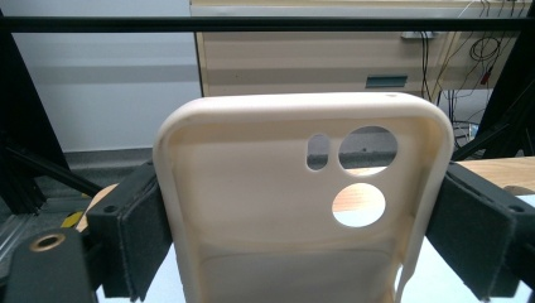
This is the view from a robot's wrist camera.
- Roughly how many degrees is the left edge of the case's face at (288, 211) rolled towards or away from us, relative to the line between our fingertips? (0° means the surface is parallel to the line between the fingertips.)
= towards by 2 degrees
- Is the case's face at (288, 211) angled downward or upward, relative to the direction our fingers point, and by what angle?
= down by 6 degrees
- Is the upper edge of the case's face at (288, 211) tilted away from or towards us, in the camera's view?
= towards
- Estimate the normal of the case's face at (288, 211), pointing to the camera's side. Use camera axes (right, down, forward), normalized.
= (0.04, 0.39, -0.92)
